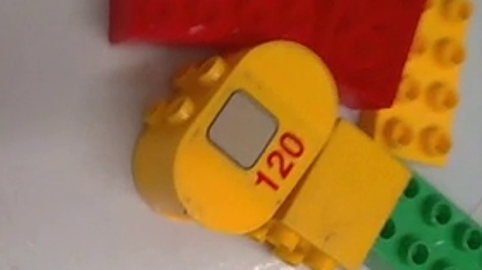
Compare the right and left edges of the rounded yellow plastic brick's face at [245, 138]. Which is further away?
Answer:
Right
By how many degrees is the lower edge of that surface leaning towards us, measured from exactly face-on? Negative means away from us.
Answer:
-1
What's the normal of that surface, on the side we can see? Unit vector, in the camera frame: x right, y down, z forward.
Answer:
x=0.51, y=0.01, z=-0.86
